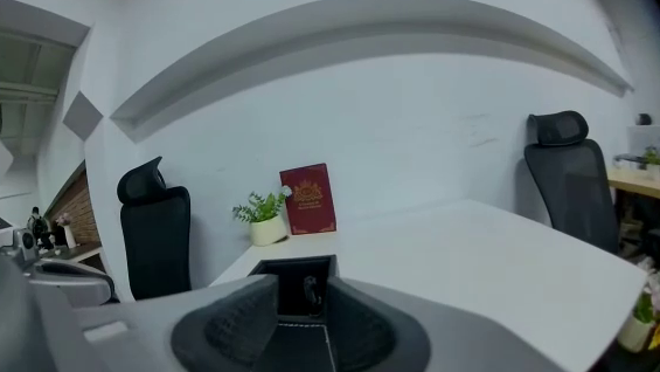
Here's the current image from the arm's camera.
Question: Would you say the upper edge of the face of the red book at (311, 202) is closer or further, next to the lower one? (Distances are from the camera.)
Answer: Closer

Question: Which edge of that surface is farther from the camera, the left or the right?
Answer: Left

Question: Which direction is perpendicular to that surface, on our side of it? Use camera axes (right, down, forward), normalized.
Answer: [-0.11, 0.11, -0.99]

